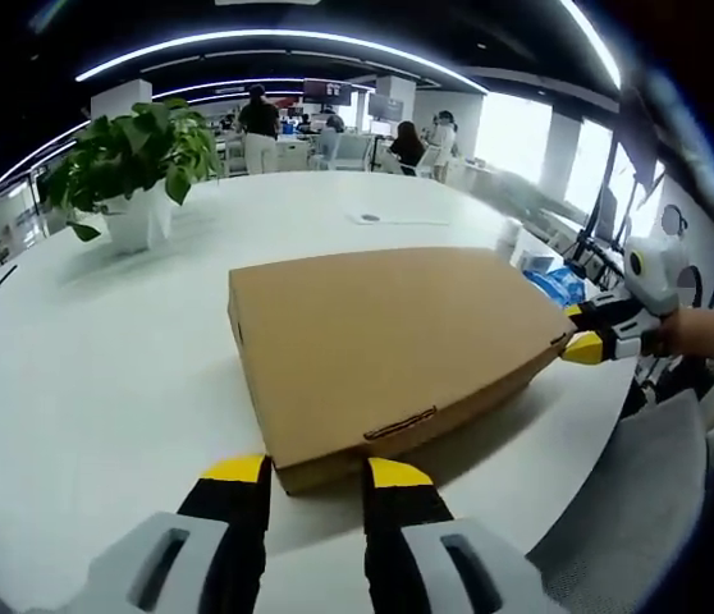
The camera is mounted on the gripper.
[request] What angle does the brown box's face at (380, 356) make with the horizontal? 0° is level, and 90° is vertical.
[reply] 1 degree.
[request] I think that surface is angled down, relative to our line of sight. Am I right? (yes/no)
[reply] No.
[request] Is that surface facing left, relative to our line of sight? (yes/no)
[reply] No.
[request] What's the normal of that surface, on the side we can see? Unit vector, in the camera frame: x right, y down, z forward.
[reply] [0.15, -0.76, -0.63]
